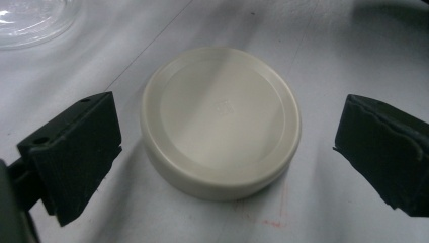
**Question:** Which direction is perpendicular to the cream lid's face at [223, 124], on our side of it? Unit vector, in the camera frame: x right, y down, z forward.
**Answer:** [0.14, -0.46, -0.87]

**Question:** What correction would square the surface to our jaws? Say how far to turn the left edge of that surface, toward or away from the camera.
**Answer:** turn it away from the camera by 8 deg

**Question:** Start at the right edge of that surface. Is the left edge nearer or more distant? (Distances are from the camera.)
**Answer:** nearer

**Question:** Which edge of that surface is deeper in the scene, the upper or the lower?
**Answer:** upper

